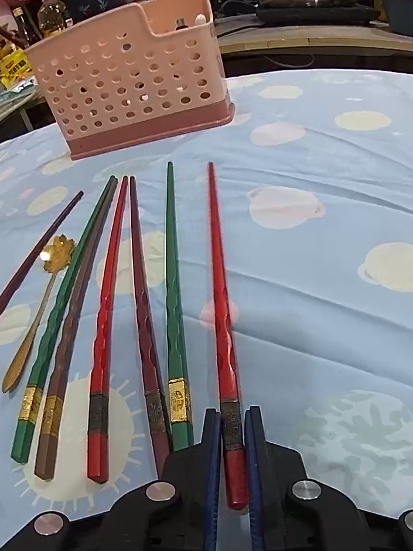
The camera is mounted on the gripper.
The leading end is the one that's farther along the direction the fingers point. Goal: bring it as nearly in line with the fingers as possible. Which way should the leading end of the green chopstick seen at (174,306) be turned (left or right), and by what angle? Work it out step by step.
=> Ends: upper (169,162); lower (184,450)
Axis, lower to upper (right, down, forward): [-0.10, -0.68, 0.73]
Fingers: [0.07, -0.10, 0.99]
Result: Turn it 10° right
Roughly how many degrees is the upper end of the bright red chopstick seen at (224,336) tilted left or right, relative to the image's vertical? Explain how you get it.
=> Ends: upper (209,162); lower (240,510)
Result: 5° left
